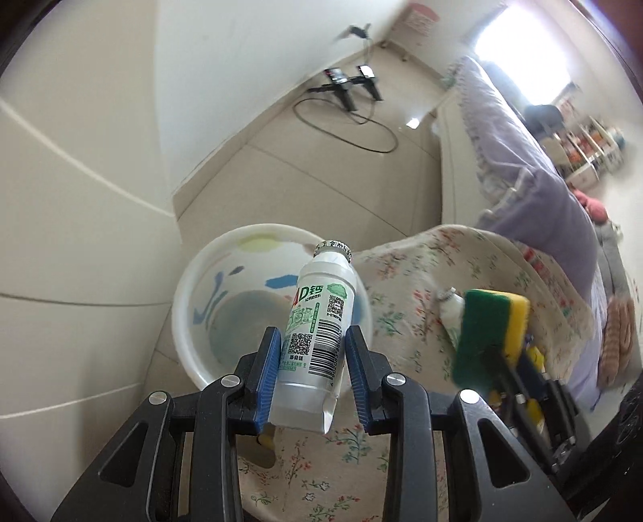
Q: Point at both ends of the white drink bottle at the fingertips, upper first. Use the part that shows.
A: (336,240) and (296,431)
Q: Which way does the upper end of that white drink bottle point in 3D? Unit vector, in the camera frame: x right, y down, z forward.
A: x=0.18, y=-0.79, z=0.59
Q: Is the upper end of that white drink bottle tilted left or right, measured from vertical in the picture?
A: Right
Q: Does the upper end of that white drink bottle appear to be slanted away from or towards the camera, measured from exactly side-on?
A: Away from the camera
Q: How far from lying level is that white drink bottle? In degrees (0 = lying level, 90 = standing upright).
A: 10°
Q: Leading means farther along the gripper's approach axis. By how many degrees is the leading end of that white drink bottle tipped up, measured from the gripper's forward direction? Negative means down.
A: 41
